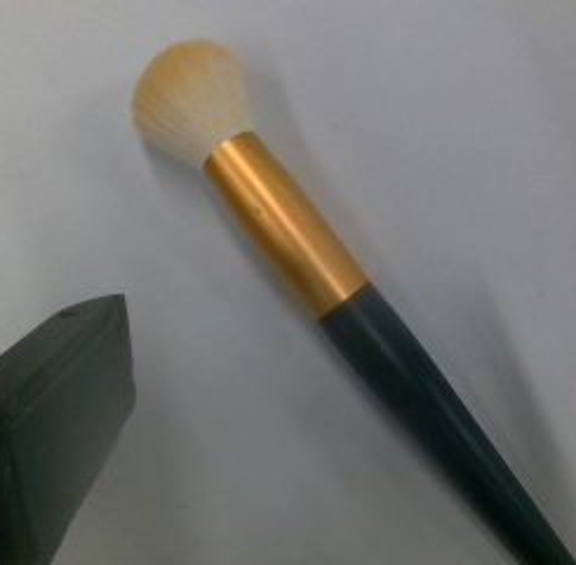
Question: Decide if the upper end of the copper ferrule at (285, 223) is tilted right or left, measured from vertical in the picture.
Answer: left

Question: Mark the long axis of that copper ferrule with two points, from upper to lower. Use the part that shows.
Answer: (224, 142) and (344, 300)

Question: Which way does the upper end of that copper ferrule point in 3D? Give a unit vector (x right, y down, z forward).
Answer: x=-0.60, y=-0.80, z=0.05

